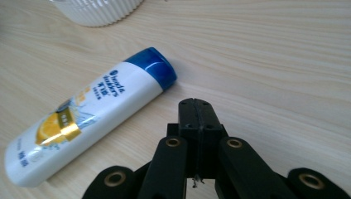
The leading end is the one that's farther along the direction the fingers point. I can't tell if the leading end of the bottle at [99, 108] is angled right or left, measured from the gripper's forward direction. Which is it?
right

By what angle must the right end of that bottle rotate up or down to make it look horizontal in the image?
turn it 36° down

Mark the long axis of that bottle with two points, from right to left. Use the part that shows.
[166, 59] and [6, 176]

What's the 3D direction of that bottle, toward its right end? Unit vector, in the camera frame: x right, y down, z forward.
x=0.79, y=-0.60, z=0.12

